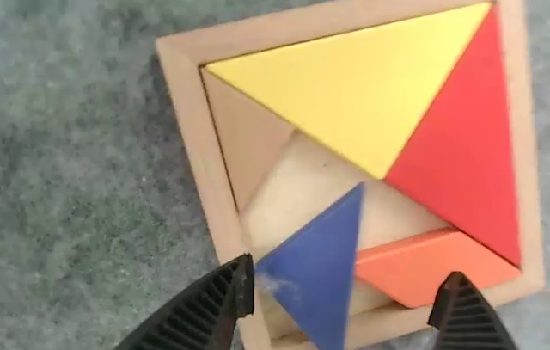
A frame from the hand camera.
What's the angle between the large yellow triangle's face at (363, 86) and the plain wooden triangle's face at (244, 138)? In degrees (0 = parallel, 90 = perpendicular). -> 2 degrees
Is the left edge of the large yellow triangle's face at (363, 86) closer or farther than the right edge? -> closer
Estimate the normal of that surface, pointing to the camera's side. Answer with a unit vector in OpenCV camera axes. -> [0.13, 0.09, -0.99]
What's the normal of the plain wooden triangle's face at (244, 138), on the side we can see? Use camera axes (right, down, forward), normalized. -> [0.14, 0.11, -0.98]
